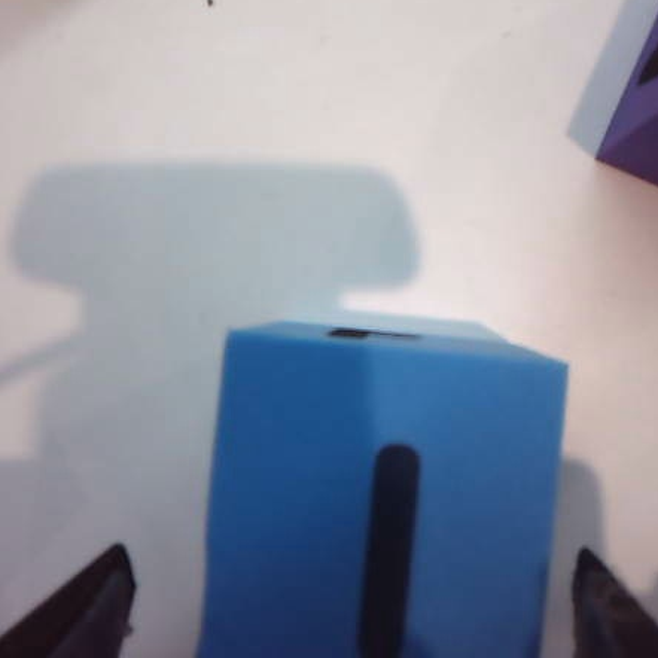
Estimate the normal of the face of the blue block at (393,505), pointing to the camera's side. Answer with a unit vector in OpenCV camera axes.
x=-0.07, y=0.03, z=-1.00

